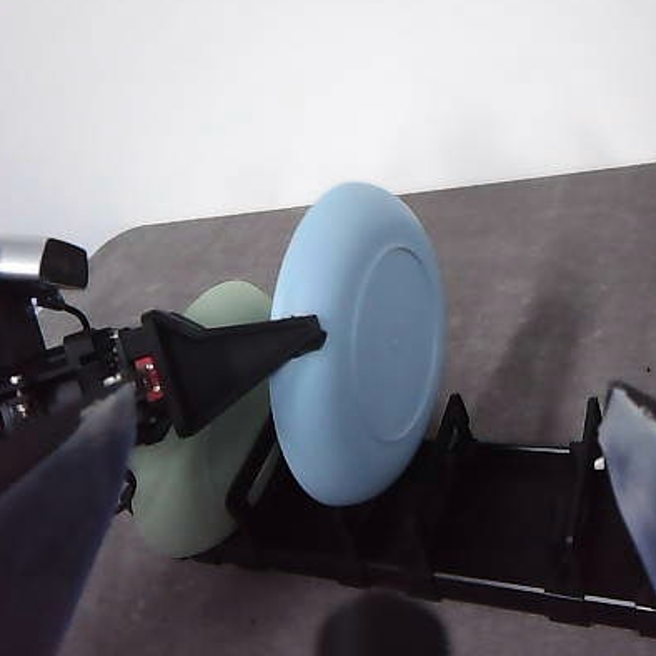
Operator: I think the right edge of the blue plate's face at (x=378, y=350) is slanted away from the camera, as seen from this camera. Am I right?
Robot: Yes.
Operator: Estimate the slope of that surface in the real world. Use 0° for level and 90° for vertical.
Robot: 88 degrees.
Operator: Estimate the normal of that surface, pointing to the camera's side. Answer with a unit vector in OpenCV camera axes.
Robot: x=0.83, y=0.06, z=-0.56
